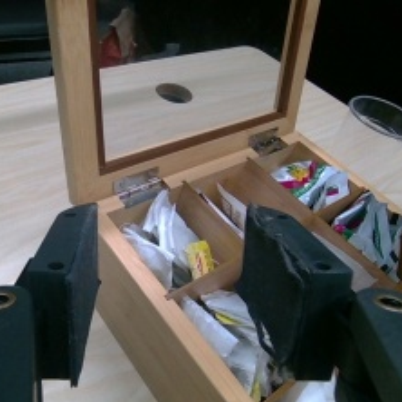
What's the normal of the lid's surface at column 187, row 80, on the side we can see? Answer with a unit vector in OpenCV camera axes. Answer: x=0.71, y=0.37, z=-0.60
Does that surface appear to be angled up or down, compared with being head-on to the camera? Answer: Down.
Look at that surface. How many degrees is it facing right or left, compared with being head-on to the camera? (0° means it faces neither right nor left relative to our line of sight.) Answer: Right by 45 degrees.
